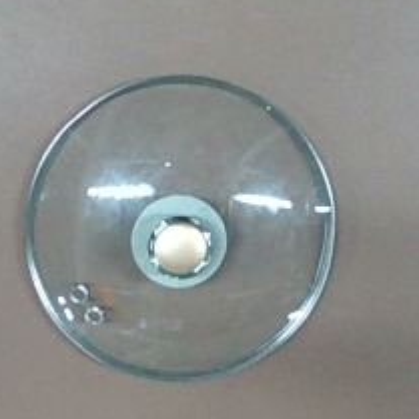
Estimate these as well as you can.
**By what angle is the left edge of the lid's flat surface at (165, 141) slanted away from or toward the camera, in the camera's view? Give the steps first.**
Normal (right, down, forward): (0.09, 0.11, -0.99)
Result: Toward by 2°.

